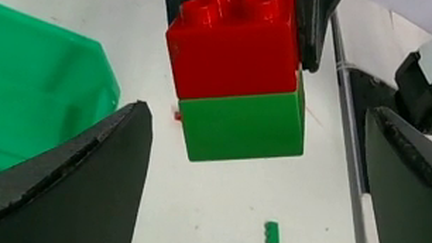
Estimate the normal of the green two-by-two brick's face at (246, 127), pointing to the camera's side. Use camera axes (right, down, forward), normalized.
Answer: [-0.09, 0.60, -0.79]
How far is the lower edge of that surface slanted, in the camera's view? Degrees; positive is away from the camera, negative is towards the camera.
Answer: 38
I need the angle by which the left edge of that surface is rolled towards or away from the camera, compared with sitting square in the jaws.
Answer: Towards the camera by 1 deg
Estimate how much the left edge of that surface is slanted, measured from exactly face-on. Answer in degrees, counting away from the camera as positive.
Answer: 4
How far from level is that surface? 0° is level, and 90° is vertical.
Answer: 77 deg
